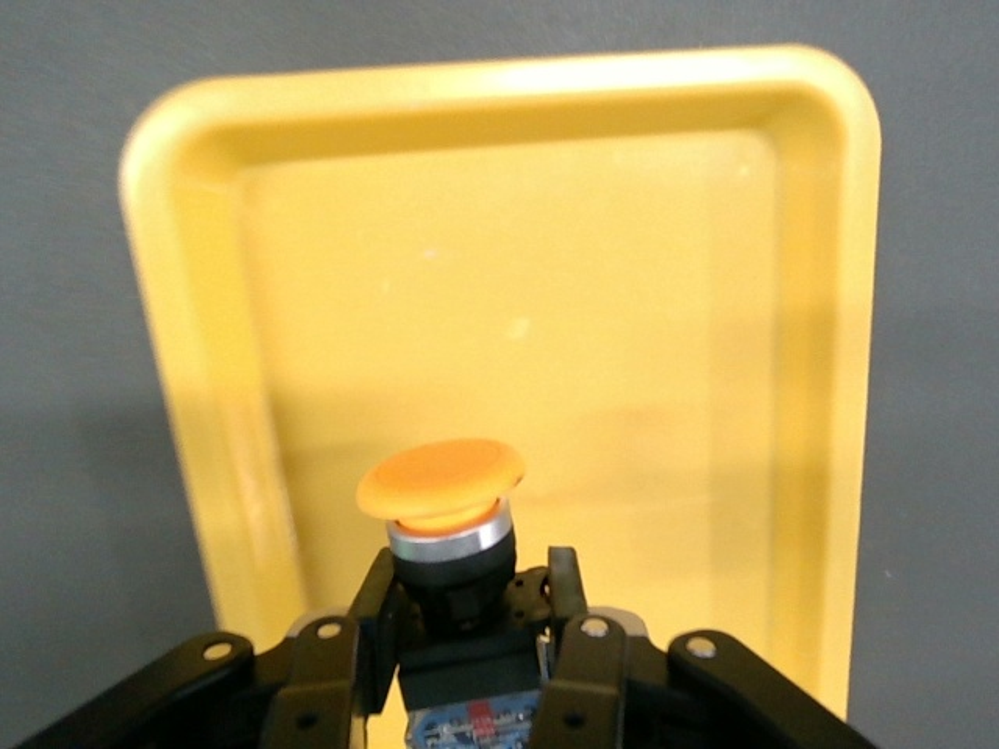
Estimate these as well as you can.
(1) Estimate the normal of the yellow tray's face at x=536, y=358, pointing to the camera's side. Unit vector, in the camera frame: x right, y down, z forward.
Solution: [0.10, 0.23, -0.97]
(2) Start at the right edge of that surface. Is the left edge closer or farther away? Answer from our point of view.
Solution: closer
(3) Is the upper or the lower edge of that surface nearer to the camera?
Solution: upper
